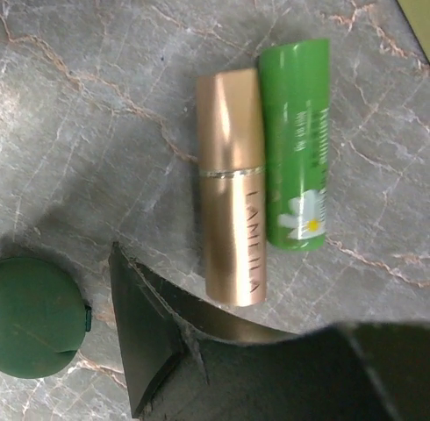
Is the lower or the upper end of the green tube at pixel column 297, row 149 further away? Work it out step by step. Ends: upper column 299, row 41; lower column 294, row 249
Axis, lower to upper (right, down, forward): (-0.03, -0.96, -0.29)
Result: The lower end.
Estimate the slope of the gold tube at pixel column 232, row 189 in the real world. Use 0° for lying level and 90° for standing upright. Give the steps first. Ends: upper column 224, row 72; lower column 238, row 305
Axis, lower to upper (right, down, forward): (-0.06, -0.97, -0.22)
Up: (0.27, 0.24, -0.93)
Result: 3°.
